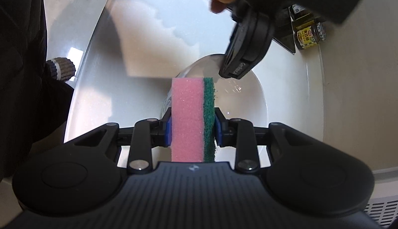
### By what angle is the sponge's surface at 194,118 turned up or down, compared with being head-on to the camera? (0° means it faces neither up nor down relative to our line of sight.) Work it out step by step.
Normal (right, down, forward): (-0.05, 0.03, -1.00)
Result: 3 deg down.

